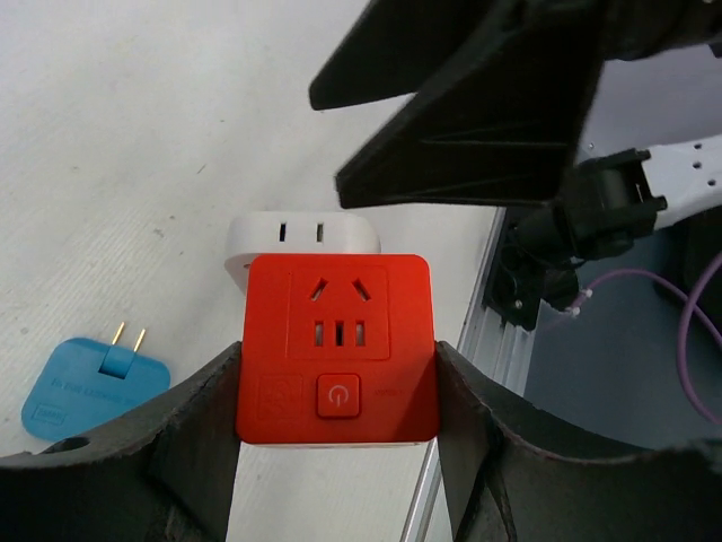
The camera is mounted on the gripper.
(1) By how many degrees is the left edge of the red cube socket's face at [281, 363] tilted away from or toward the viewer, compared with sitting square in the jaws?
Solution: toward by 2 degrees
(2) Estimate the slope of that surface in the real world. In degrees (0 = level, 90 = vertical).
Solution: 28 degrees
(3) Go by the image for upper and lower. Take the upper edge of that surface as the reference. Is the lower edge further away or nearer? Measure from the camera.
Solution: nearer
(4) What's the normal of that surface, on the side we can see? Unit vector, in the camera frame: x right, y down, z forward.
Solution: x=0.03, y=-0.41, z=-0.91
